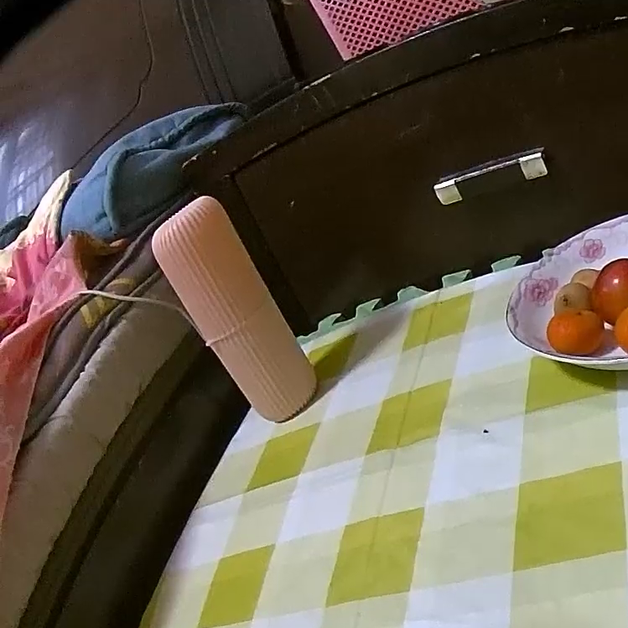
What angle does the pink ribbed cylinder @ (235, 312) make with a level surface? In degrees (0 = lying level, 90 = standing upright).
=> 83 degrees.
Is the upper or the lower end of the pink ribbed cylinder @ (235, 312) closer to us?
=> Upper.
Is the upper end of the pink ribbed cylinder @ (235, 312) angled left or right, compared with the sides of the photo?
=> Left.
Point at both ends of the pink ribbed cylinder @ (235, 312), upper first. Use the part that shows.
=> (184, 206) and (293, 415)
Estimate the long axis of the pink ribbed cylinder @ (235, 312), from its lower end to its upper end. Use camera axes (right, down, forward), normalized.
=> [-0.44, -0.83, -0.35]
